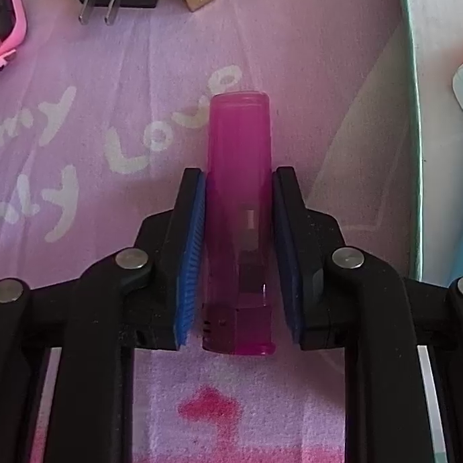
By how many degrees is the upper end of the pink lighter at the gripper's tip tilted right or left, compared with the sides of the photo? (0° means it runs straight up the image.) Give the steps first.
Ends: upper x=243, y=92; lower x=232, y=354
Result: Right by 2°.

